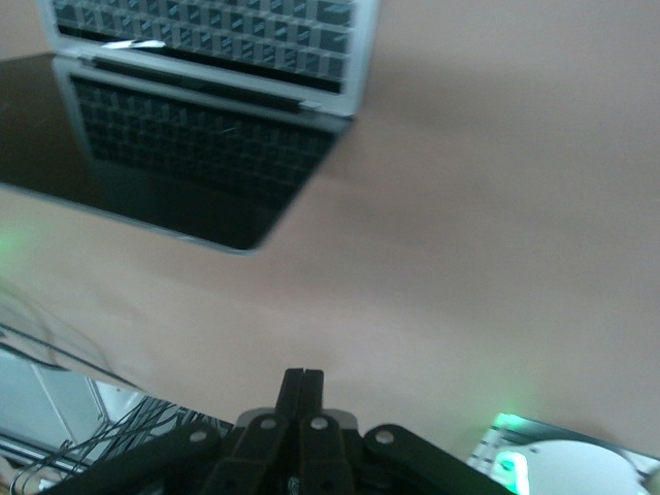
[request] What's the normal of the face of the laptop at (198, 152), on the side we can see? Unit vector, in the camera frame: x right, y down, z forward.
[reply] x=0.14, y=-0.80, z=-0.59
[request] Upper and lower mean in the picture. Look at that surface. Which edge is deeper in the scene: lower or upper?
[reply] upper
